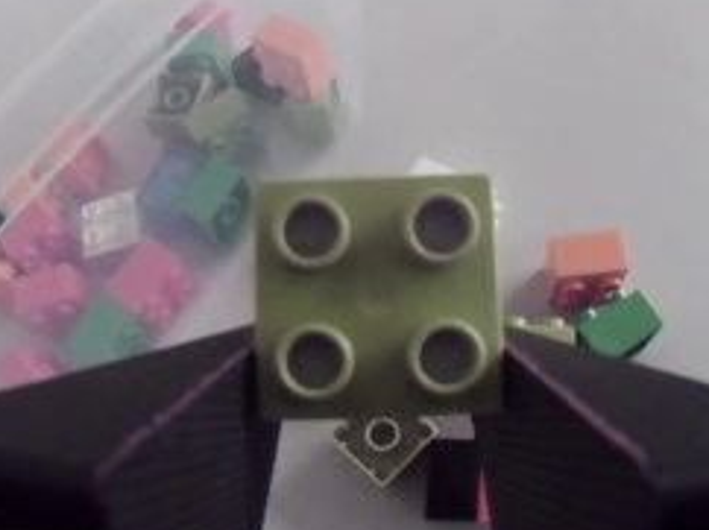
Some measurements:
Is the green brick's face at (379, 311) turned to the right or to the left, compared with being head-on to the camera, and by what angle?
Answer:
Right by 2 degrees.
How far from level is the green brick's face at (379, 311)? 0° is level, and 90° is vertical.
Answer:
25 degrees.
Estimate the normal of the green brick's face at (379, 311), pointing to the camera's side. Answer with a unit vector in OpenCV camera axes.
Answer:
x=-0.01, y=-0.02, z=-1.00
